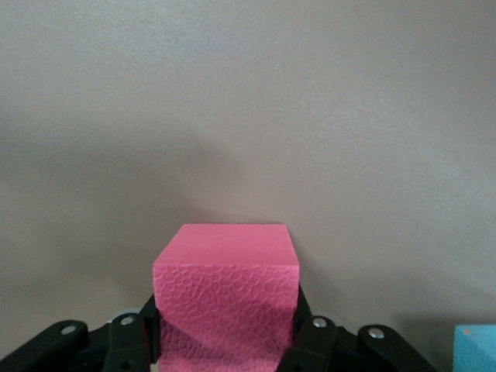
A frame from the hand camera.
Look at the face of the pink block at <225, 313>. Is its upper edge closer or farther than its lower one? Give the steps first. Normal (right, down, forward): [0.00, 0.15, -0.99]
Result: closer
